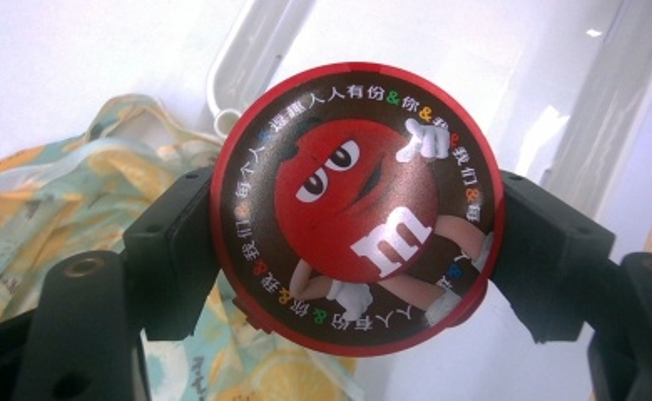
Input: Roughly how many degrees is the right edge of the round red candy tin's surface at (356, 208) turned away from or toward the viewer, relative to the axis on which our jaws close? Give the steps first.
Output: Normal (right, down, forward): (-0.02, 0.06, -1.00)
Line between the fingertips: (1.00, 0.00, 0.00)
Result: 2 degrees toward the viewer
